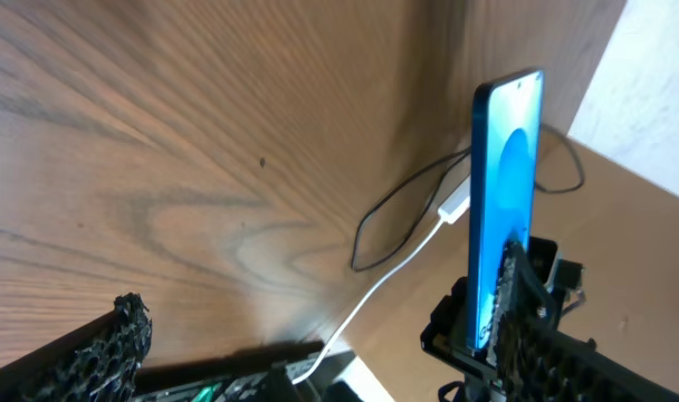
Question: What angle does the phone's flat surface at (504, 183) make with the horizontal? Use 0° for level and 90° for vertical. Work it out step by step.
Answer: Normal (right, down, forward): (0.68, 0.22, -0.70)
Up: (0.64, 0.63, -0.44)
Result: 28°

